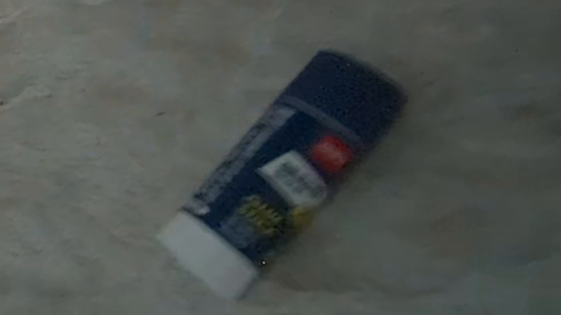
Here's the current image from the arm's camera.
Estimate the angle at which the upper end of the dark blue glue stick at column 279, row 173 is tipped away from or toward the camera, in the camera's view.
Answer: away from the camera by 12°
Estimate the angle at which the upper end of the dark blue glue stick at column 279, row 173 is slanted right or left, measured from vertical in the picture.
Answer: right by 39°
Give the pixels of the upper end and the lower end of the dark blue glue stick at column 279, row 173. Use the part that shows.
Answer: column 368, row 65 and column 195, row 276
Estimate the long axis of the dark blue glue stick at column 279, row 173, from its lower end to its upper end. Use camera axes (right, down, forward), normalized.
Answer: x=0.56, y=-0.80, z=0.21
